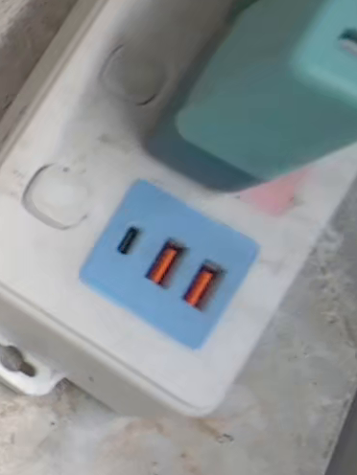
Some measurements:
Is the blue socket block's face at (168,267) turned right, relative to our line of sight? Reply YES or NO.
YES
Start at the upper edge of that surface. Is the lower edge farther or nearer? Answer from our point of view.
nearer
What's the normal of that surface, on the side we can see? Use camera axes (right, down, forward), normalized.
x=0.56, y=-0.24, z=-0.79
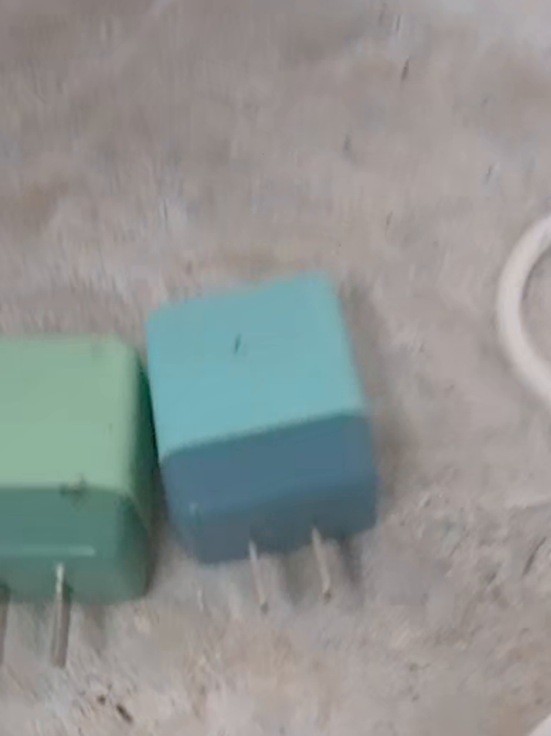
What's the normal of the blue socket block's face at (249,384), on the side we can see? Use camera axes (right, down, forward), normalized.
x=-0.10, y=-0.54, z=-0.83
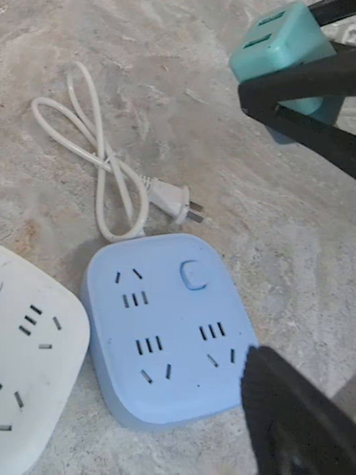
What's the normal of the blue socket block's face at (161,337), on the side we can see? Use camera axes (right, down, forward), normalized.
x=0.34, y=-0.45, z=-0.83
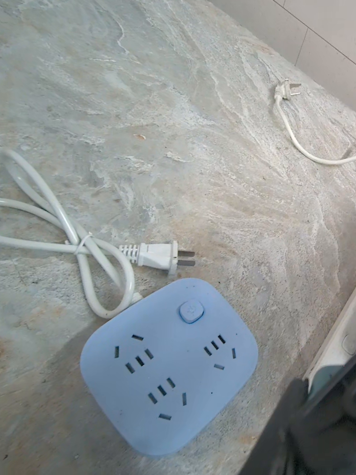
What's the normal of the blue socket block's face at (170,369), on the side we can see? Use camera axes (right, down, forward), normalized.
x=0.05, y=-0.53, z=-0.85
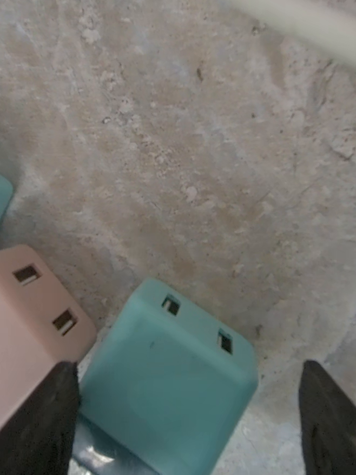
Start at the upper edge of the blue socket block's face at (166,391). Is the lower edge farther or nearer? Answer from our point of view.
farther
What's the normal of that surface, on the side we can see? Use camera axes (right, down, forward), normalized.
x=-0.08, y=0.14, z=-0.99
